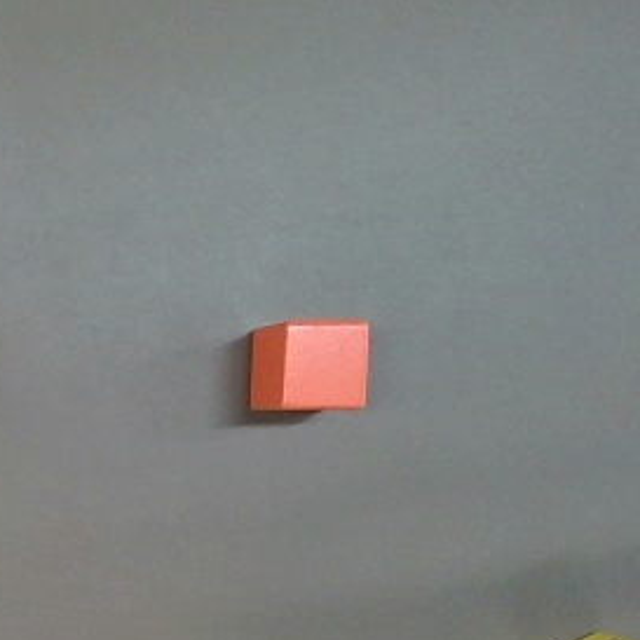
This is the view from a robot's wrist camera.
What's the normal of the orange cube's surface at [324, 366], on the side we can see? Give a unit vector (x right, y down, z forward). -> [0.41, -0.10, -0.91]
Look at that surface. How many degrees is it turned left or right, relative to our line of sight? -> 24° right
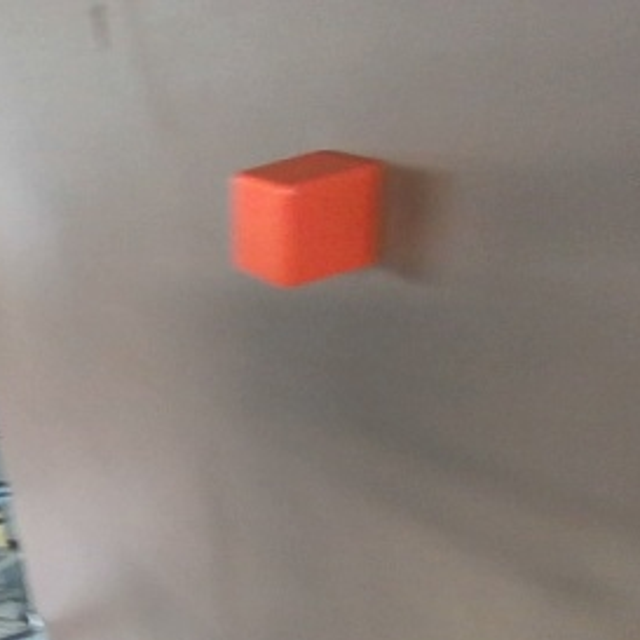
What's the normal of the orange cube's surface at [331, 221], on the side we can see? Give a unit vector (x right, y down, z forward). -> [0.50, 0.27, -0.82]
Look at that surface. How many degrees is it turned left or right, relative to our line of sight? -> 31° right
